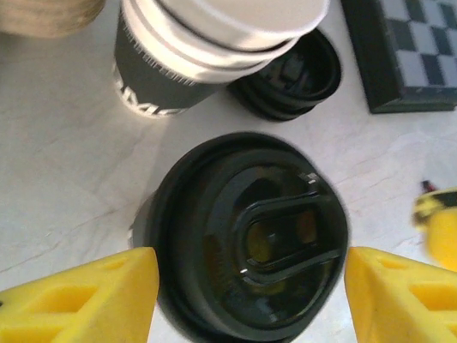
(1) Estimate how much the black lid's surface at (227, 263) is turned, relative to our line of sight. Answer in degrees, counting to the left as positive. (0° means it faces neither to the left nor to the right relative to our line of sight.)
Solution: -29
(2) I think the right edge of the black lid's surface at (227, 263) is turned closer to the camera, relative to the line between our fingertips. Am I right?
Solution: nope
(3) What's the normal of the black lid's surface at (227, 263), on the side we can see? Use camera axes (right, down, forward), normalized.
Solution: (0.49, -0.14, -0.86)
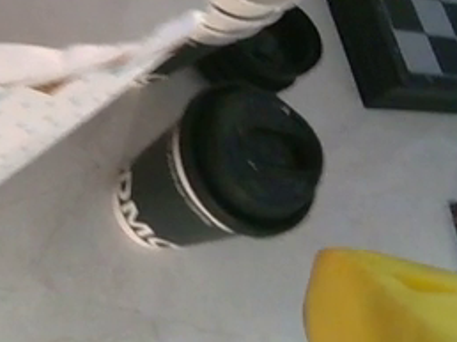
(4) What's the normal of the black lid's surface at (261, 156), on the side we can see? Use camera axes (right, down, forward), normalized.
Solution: (0.58, -0.26, -0.77)
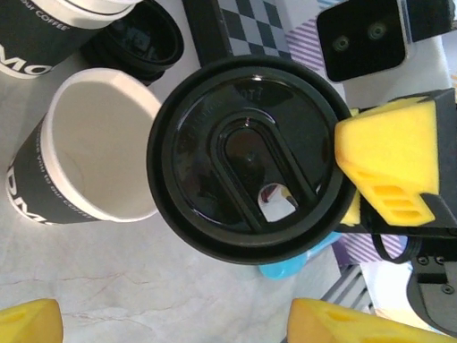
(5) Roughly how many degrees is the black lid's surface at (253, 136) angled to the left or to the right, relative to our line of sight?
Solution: right by 5 degrees
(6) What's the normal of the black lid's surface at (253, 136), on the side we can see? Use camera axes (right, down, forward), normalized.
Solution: (0.01, -0.03, -1.00)
